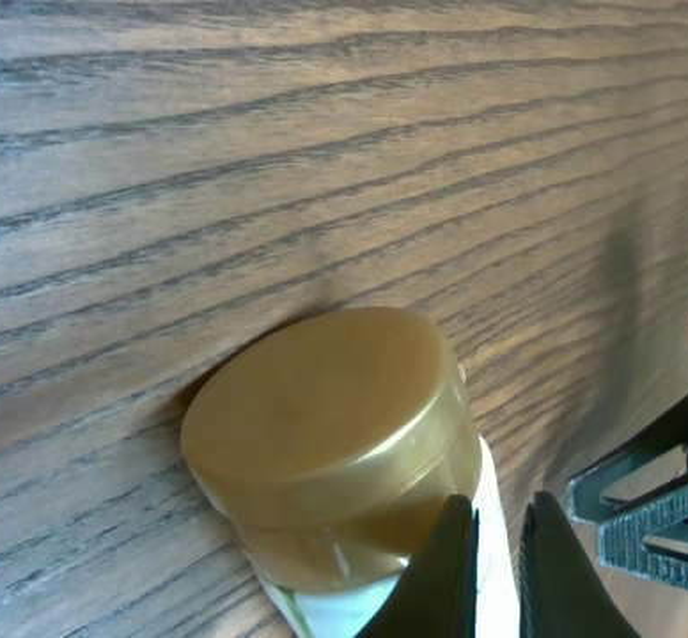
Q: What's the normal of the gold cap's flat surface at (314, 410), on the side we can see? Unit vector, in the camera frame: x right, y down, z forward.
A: [-0.28, -0.78, -0.56]
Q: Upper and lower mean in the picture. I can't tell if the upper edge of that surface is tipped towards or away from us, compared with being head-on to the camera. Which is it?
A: away
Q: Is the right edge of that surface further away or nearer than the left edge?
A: nearer
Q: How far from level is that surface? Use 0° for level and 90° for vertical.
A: 83°
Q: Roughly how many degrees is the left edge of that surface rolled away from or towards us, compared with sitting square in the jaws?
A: 8° away
